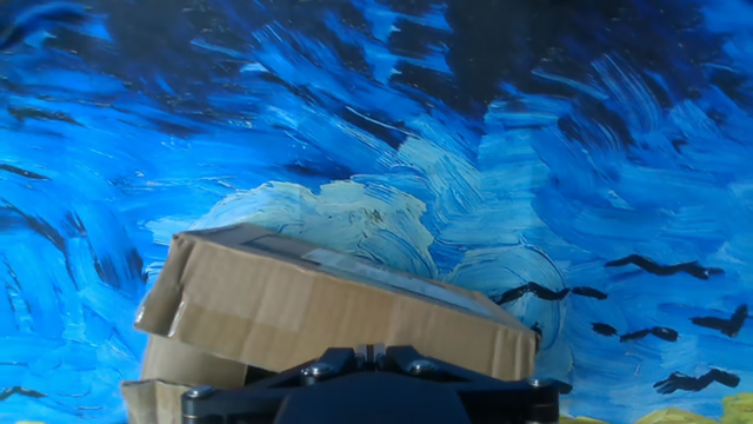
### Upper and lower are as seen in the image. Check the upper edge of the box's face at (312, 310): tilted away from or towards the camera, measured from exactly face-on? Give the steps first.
Normal (right, down, forward): x=0.13, y=-0.45, z=-0.88
Result: away from the camera

